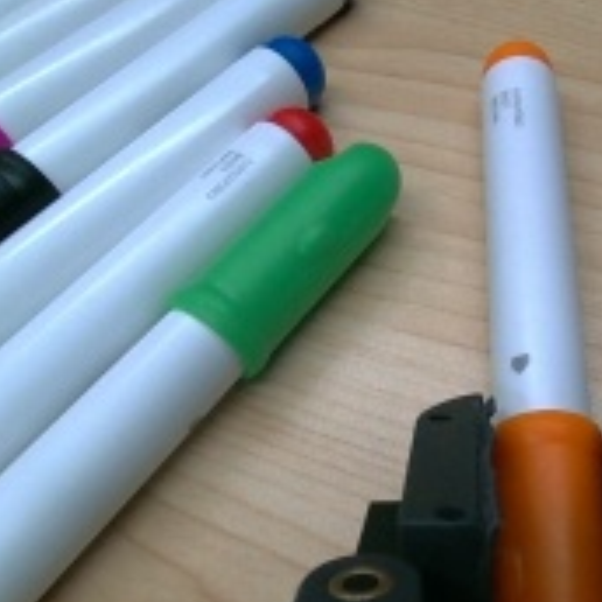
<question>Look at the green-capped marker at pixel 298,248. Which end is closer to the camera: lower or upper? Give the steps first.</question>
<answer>Ends: upper 386,152; lower 210,345
Axis, lower to upper (right, down, forward): (0.59, -0.69, 0.42)
Result: The lower end.</answer>
